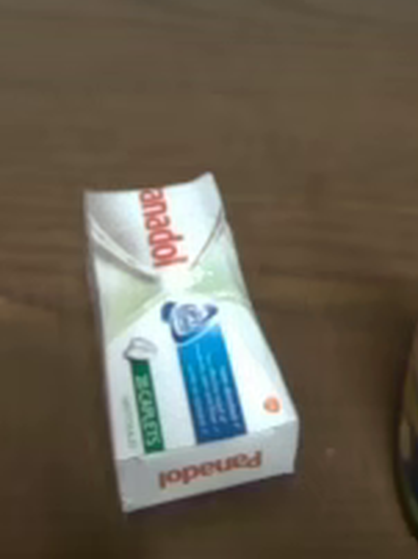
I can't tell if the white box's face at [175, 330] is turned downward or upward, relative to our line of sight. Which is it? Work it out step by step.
Normal (right, down, forward): [-0.10, -0.69, -0.71]
Result: up

